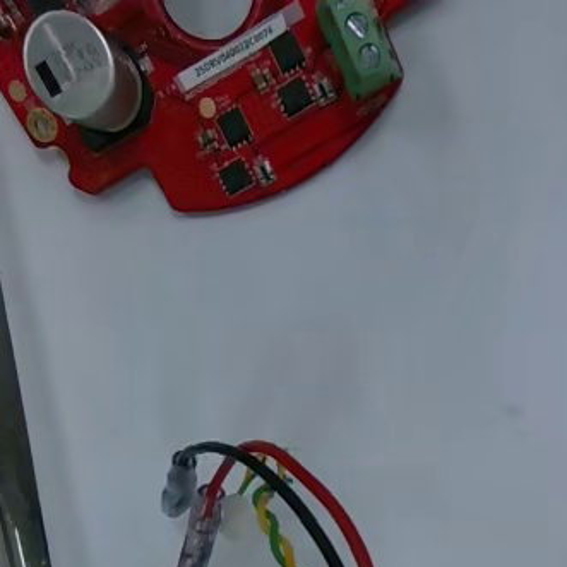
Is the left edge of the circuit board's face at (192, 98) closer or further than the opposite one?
Further

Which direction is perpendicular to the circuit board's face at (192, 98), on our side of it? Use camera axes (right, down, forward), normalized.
(-0.16, 0.03, -0.99)

